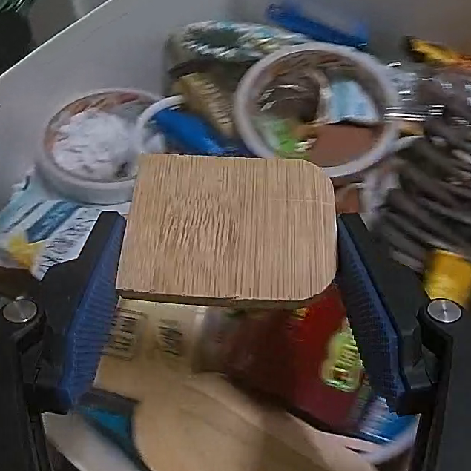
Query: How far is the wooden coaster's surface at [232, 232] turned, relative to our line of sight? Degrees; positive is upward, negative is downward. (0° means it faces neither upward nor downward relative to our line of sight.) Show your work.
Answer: Normal (right, down, forward): [-0.01, -0.41, -0.91]
Result: 25
